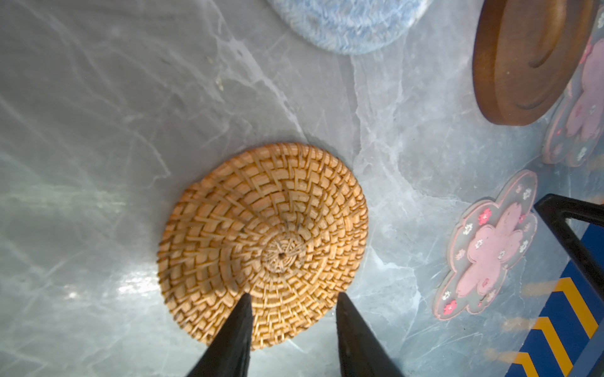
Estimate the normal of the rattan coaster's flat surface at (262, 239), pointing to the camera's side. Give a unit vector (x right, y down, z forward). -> [0.39, 0.27, -0.88]
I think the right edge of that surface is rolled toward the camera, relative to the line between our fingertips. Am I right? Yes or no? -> no
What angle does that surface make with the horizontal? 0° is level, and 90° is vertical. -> 3 degrees
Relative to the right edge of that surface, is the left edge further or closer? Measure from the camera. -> closer
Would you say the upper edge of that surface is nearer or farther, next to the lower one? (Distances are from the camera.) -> nearer
